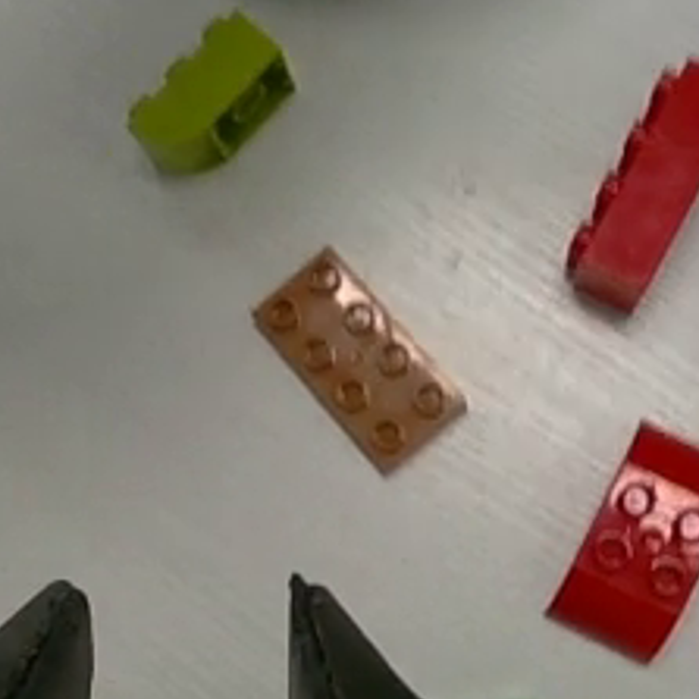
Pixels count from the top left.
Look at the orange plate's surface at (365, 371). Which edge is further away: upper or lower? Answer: the upper edge
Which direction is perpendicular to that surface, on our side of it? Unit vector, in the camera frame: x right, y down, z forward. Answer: (-0.16, -0.17, -0.97)
